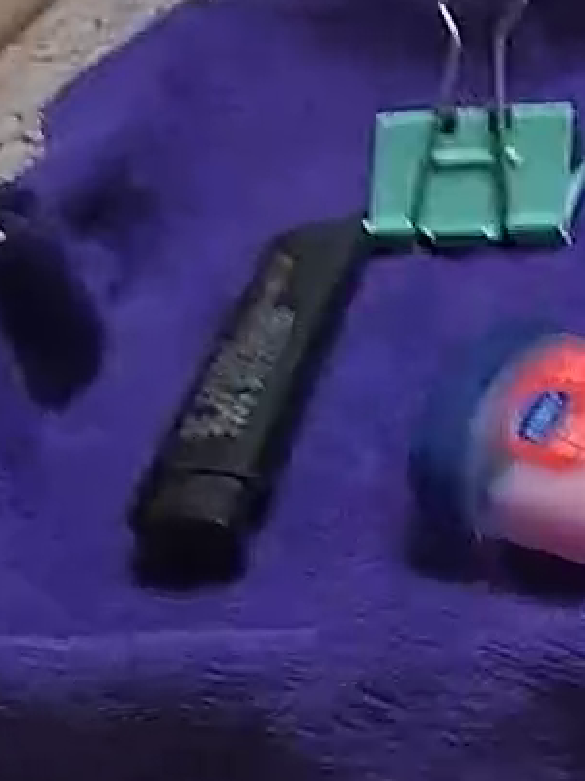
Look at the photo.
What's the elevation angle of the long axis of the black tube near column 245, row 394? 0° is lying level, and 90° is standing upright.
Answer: 0 deg
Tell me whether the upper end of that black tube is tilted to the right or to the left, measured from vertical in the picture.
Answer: right
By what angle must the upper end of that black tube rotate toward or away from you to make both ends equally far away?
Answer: turn it 44 deg toward me
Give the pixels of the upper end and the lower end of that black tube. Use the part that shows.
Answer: column 338, row 207 and column 165, row 587
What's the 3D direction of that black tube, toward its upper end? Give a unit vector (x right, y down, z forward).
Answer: (0.29, -0.67, 0.69)
